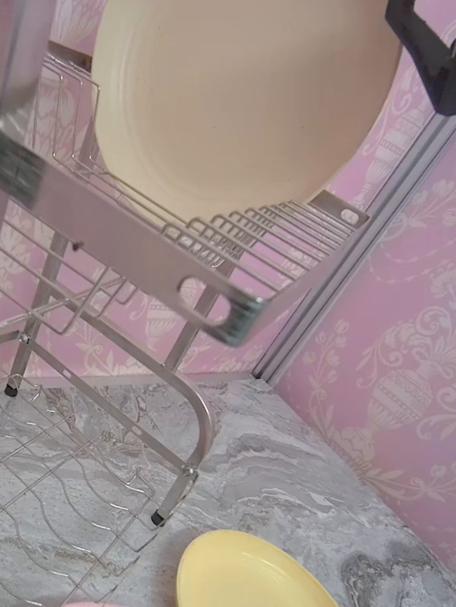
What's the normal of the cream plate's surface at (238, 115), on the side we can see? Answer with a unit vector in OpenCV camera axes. x=-0.01, y=0.11, z=-0.99
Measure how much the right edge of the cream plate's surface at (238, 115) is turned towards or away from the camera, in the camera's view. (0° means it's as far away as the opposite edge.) 0 degrees.
